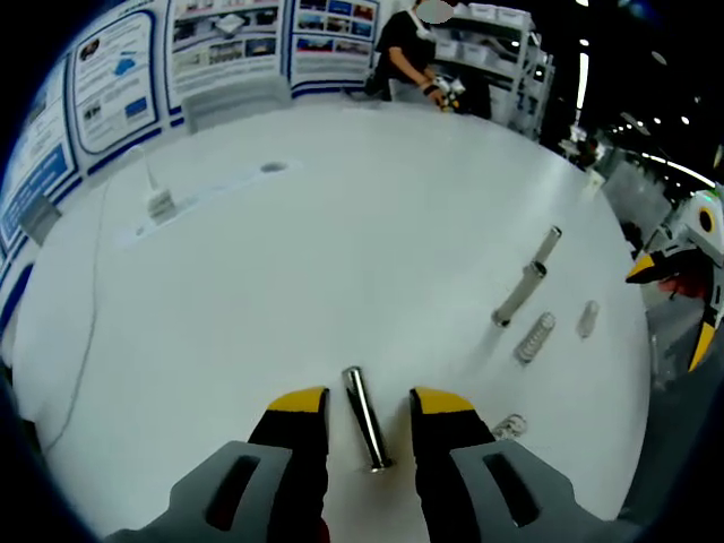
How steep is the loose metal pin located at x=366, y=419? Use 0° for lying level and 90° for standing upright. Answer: 1 degree
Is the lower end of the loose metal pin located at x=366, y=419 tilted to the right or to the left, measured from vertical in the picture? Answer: right
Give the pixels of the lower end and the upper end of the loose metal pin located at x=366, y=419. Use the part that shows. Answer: x=384, y=469 and x=349, y=367
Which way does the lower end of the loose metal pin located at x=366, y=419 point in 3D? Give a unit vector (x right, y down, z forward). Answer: (0.29, 0.73, -0.62)
